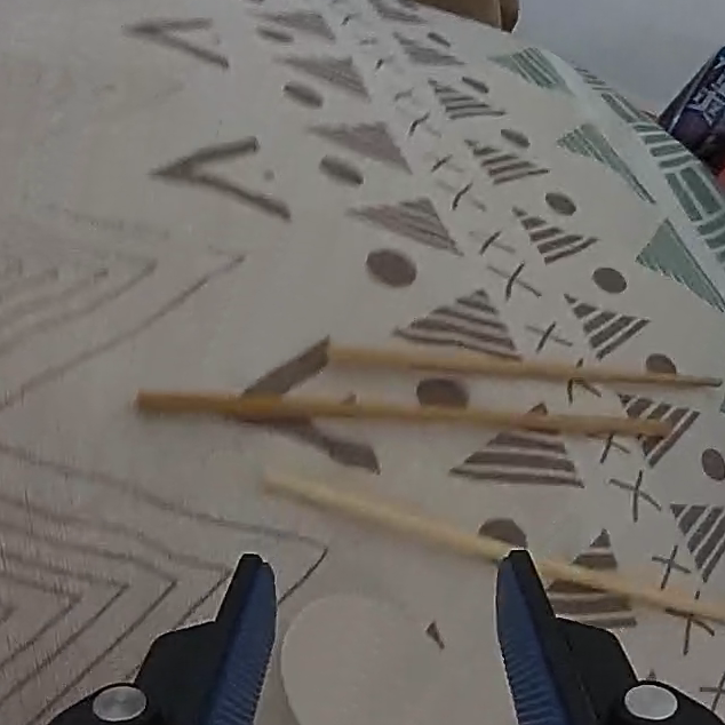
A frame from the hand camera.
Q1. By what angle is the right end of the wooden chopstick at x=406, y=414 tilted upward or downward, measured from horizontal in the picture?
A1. downward by 3°

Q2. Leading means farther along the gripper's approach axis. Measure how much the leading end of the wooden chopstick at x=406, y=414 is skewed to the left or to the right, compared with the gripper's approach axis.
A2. to the right by 61°

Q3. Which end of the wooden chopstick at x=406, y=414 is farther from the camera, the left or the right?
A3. the right end

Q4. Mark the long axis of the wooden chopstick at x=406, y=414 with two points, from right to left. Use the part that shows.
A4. x=675, y=428 and x=136, y=398

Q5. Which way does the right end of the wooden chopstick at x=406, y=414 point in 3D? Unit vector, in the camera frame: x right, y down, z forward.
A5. x=0.87, y=0.08, z=0.49

